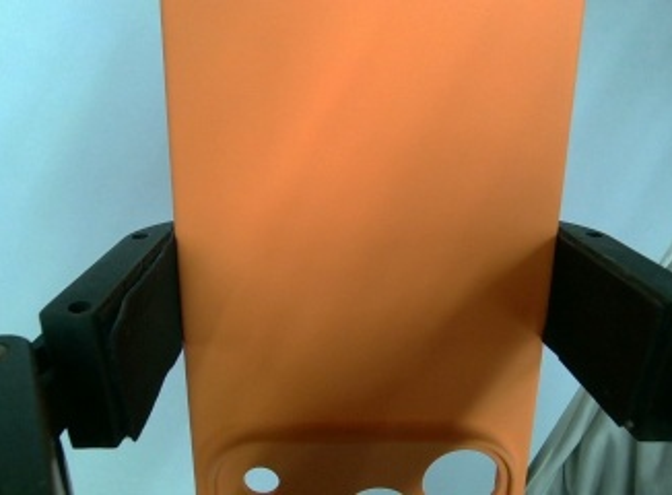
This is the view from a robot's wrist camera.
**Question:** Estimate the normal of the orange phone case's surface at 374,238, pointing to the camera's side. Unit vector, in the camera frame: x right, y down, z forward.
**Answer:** [0.04, 0.22, -0.97]

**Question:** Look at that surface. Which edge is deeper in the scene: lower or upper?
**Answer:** the lower edge

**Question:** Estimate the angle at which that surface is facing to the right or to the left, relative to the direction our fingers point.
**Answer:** 2 degrees to the right

